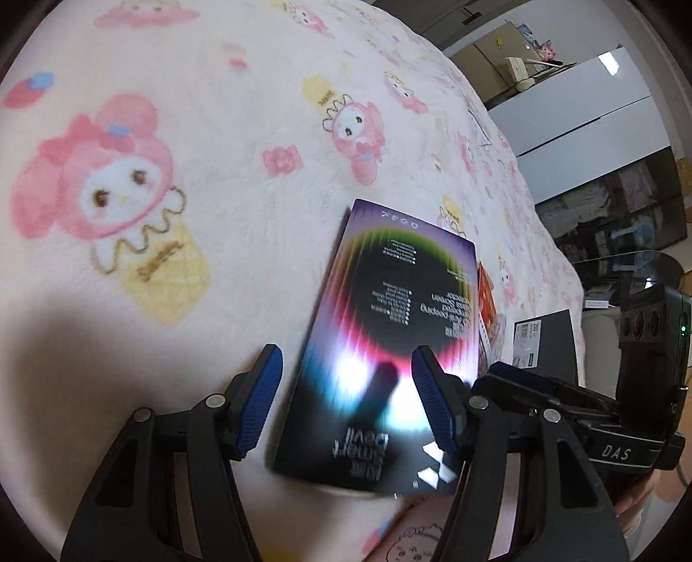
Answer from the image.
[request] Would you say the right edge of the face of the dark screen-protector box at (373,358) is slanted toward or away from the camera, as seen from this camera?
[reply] away
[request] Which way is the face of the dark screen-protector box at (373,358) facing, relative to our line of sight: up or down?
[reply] up
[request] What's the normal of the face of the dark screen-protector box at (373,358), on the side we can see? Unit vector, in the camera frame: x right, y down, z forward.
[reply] x=0.27, y=-0.44, z=-0.85
